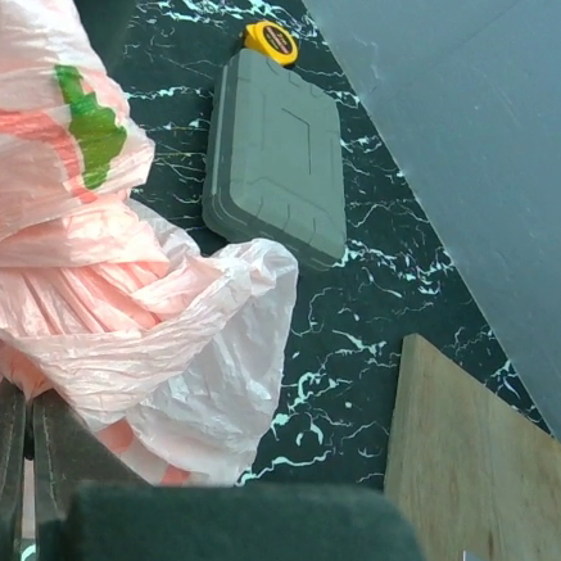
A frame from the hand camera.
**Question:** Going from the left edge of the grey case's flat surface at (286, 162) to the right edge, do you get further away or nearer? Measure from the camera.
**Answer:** Further away.

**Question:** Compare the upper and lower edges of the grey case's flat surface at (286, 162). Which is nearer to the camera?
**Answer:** Lower.

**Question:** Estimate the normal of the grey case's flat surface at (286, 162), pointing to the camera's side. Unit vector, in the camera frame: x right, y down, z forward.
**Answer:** x=0.67, y=-0.42, z=-0.61

